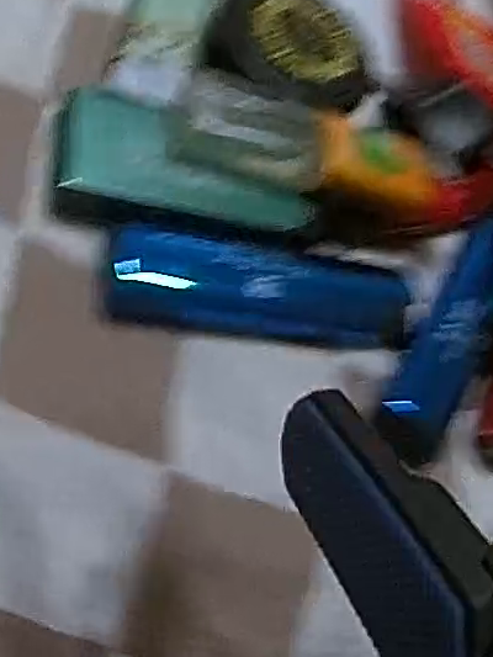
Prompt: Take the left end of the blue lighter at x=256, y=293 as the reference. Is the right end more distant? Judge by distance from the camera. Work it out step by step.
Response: Ends: right x=407, y=315; left x=103, y=269
Axis, left to right (right, down, forward): x=0.89, y=0.13, z=0.43
Result: Yes.

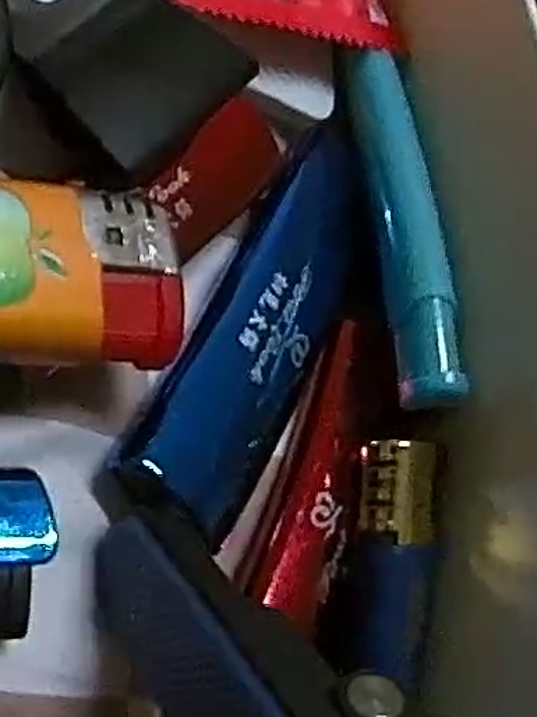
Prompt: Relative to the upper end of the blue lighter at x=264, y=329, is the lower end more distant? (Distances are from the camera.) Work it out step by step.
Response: Ends: lower x=162, y=518; upper x=347, y=131
Axis, upper to lower (right, down, forward): x=-0.37, y=0.73, z=-0.57
Result: No.

